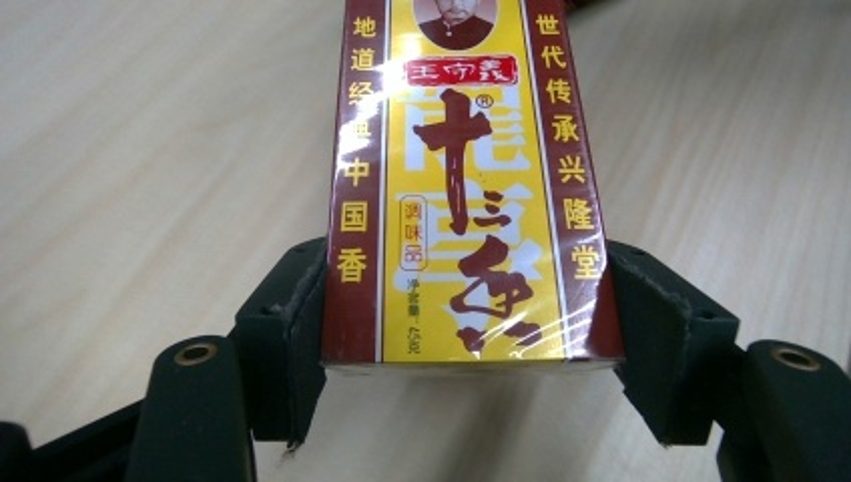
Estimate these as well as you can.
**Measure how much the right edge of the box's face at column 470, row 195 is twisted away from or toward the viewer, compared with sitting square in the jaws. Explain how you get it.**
Normal (right, down, forward): [-0.04, -0.32, -0.95]
Line between the fingertips: [1.00, 0.00, 0.00]
Result: Toward the viewer by 2°

